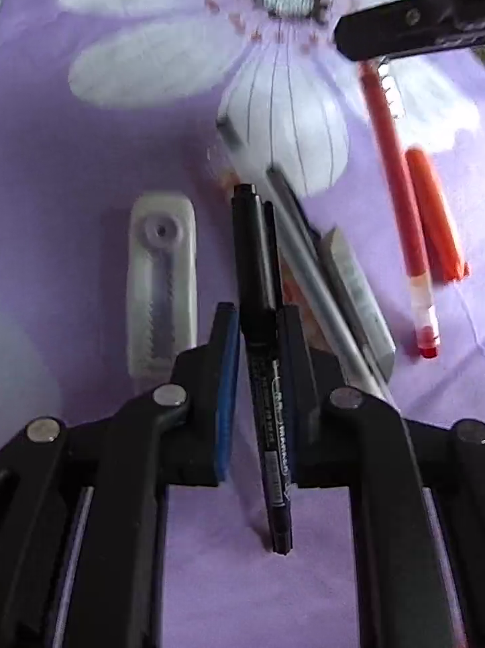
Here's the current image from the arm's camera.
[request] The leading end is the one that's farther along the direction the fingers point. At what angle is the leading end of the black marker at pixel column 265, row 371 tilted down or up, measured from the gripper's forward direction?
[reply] up by 70°
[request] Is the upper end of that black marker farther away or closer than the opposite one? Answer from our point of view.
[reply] closer
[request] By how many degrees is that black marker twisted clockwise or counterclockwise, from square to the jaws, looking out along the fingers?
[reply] counterclockwise by 6°
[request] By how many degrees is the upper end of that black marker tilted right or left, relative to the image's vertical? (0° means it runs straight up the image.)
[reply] left by 5°
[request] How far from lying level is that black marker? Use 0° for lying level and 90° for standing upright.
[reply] 15°
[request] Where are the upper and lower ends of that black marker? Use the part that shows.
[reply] column 248, row 184 and column 282, row 554
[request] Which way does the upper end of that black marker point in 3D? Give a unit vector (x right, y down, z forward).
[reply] (-0.09, -0.98, -0.18)
